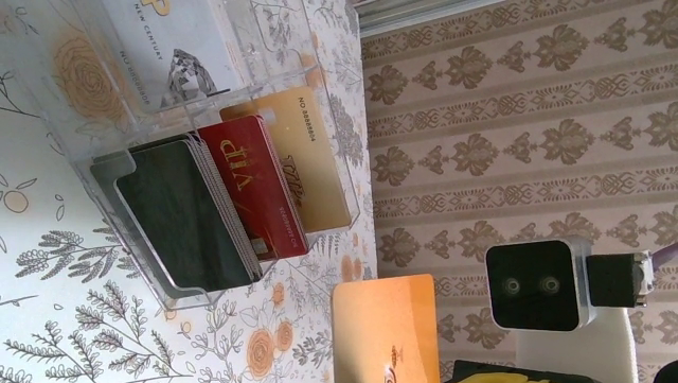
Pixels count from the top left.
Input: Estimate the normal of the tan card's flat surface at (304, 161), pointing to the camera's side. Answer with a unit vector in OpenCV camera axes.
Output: [0.01, 0.42, -0.91]
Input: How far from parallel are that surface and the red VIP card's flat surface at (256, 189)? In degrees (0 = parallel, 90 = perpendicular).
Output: 6°
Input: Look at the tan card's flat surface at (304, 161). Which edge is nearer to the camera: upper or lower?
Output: Upper
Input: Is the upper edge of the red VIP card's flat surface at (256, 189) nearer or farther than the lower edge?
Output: Nearer
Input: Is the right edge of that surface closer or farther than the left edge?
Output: Closer
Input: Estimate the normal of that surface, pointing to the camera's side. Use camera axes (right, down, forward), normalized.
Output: [-0.09, 0.42, -0.90]
